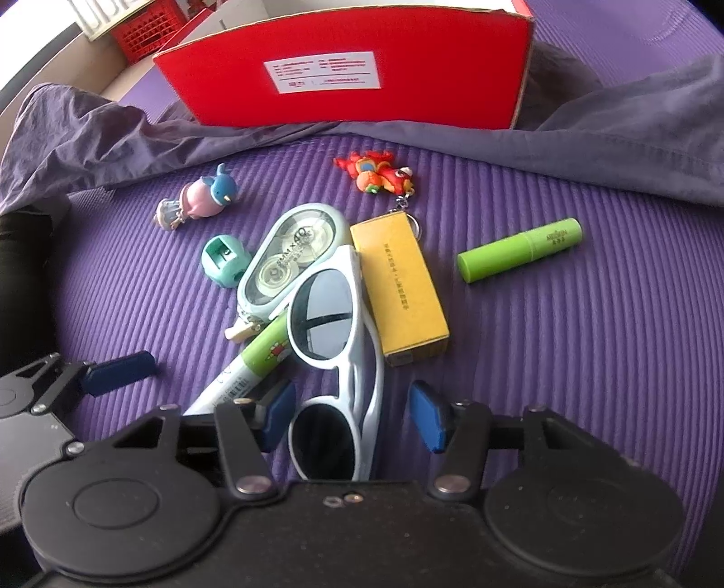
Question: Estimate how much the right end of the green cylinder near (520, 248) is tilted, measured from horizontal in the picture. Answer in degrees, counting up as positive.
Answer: 21

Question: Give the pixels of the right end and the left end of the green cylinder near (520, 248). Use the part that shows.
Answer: (580, 226) and (459, 271)

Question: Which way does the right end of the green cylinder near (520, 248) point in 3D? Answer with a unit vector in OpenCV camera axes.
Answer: (0.93, -0.35, -0.06)

